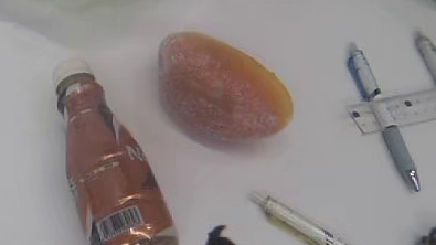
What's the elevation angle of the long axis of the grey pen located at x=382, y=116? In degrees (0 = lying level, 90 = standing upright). 1 degree.
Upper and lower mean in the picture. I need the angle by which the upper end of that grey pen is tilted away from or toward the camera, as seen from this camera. Away by 29 degrees.
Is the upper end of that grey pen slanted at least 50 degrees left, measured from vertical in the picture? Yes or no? No.
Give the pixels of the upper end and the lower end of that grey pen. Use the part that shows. x=349, y=45 and x=417, y=191
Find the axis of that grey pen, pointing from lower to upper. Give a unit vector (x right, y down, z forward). (-0.21, -0.81, 0.54)
